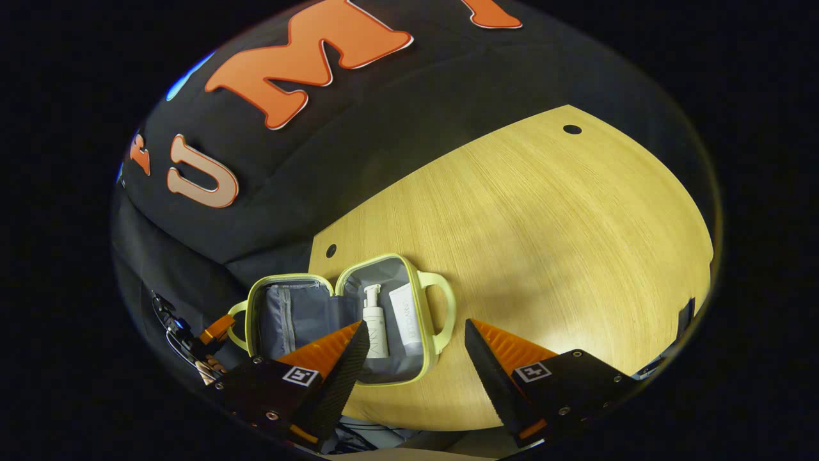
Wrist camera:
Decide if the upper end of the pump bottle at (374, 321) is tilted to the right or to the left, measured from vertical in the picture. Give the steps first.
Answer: Ends: upper (369, 285); lower (382, 358)
Result: Left
